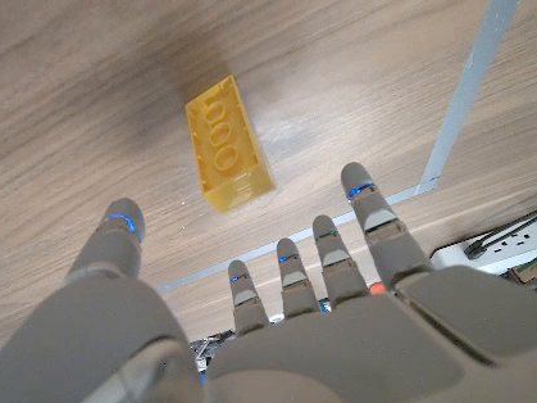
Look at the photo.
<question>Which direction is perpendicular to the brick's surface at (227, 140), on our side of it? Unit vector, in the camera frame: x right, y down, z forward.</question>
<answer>x=-0.31, y=-0.47, z=-0.83</answer>
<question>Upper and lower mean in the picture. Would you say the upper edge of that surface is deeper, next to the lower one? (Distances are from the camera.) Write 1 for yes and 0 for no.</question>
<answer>1</answer>
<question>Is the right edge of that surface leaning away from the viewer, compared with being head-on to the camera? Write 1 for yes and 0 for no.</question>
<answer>0</answer>
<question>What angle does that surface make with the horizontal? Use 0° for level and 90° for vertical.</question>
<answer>89°</answer>
